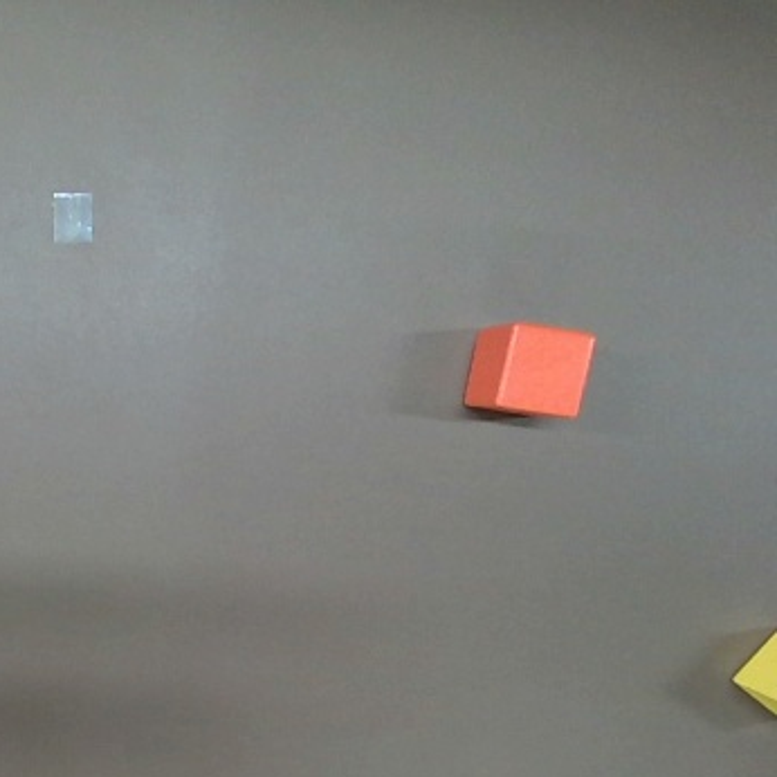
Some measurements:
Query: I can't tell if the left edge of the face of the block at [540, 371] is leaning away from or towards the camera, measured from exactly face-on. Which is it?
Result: Towards the camera.
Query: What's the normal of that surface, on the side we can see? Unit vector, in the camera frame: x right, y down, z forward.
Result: x=0.33, y=-0.01, z=-0.95
